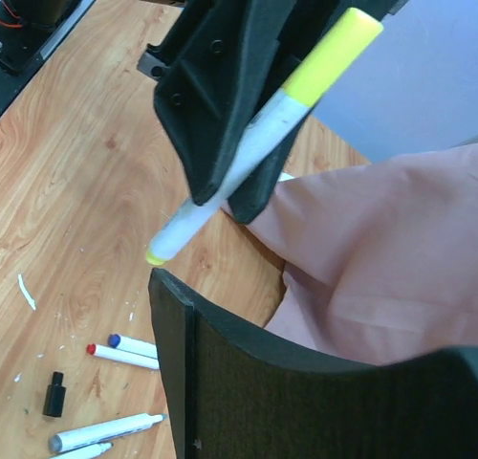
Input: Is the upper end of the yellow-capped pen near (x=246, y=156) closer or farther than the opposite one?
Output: closer
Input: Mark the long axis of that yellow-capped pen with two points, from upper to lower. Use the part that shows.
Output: (x=368, y=14) and (x=153, y=266)
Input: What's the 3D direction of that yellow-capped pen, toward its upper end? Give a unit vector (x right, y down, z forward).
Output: (0.62, -0.68, -0.39)
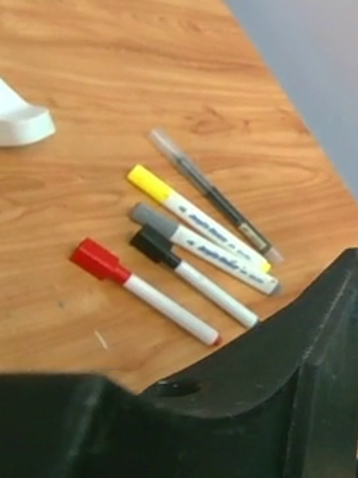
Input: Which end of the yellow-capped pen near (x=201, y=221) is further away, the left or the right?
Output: the right end
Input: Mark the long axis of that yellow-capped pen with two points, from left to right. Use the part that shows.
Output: (x=129, y=170) and (x=269, y=270)
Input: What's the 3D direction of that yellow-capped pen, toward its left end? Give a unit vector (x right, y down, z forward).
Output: (-0.80, -0.59, -0.14)
